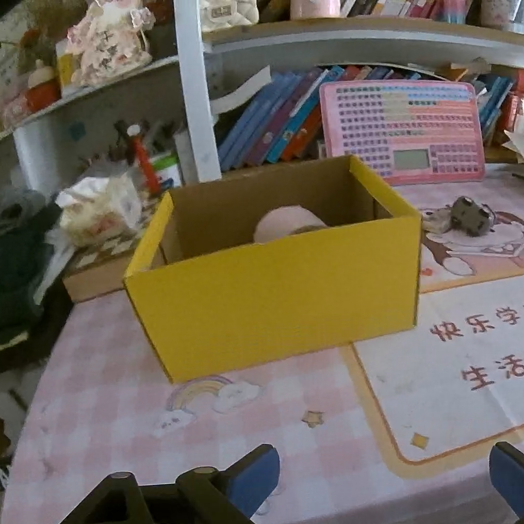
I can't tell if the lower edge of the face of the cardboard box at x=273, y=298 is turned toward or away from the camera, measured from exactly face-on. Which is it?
away
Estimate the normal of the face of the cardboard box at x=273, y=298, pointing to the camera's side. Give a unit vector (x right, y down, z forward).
[0.07, 0.48, -0.88]
